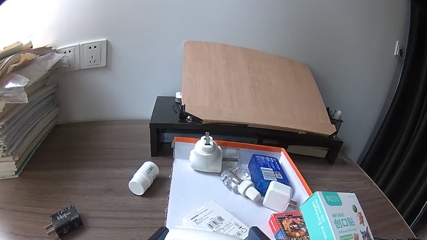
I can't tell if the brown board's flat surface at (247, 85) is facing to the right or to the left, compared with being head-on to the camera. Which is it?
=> To the right.
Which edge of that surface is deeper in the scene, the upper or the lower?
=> The upper edge.
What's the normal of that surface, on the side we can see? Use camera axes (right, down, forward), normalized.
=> (0.20, -0.53, -0.82)
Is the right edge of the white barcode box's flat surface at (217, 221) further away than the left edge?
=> Yes.
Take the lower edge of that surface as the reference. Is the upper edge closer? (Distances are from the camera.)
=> No.
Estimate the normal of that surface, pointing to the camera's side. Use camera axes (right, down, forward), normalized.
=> (0.12, -0.92, -0.37)
